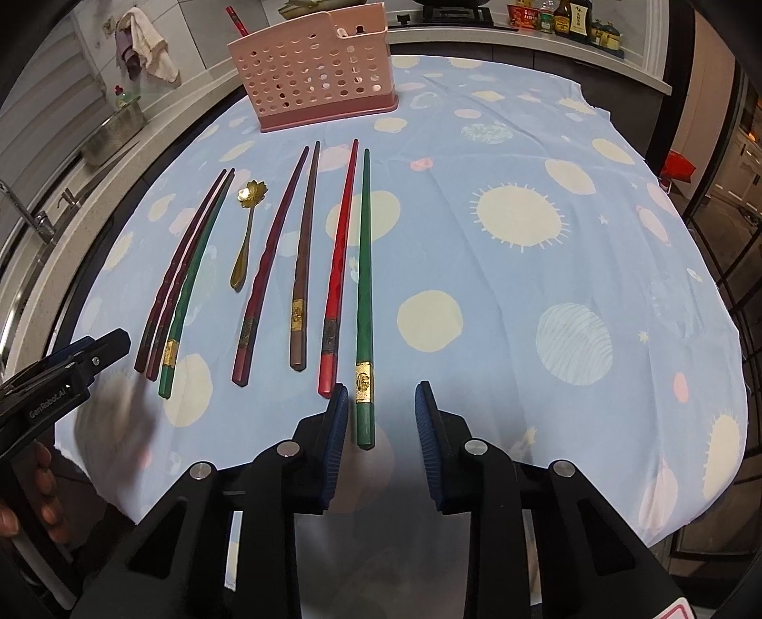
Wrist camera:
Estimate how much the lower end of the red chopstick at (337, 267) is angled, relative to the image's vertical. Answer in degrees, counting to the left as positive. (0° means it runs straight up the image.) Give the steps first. Ends: lower (325, 397); upper (356, 139)
Result: 7
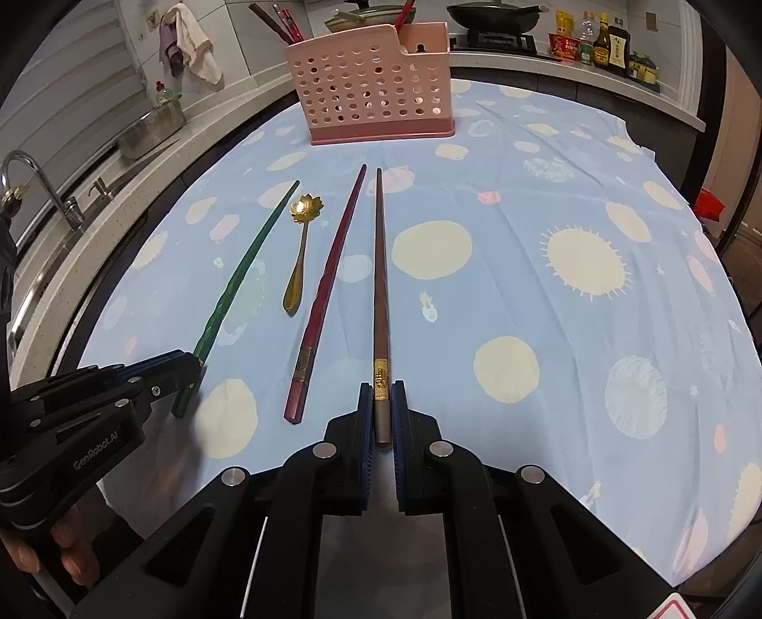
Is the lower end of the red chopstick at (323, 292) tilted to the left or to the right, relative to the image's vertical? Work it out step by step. Ends: lower (291, 423); upper (365, 164)
Result: left
